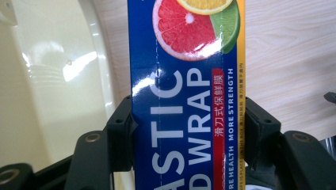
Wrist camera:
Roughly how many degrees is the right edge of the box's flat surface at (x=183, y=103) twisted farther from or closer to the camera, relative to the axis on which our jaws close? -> 0°
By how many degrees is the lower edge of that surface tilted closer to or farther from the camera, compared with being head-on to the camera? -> farther from the camera by 6°
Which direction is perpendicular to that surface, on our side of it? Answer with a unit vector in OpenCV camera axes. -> x=-0.01, y=0.05, z=-1.00
